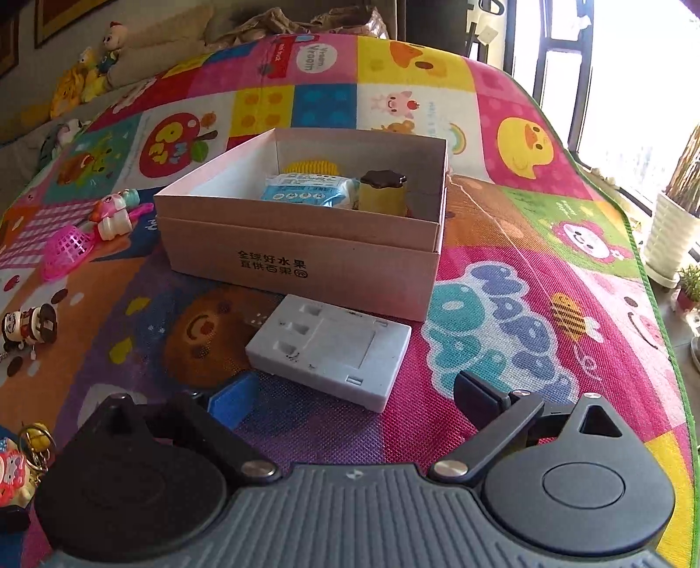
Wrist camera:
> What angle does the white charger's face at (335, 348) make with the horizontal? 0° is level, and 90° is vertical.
1°
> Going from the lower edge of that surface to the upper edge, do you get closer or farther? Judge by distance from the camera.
farther
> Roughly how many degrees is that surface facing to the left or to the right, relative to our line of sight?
left by 3°
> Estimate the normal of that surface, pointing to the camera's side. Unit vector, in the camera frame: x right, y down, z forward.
(0.00, -0.77, -0.64)
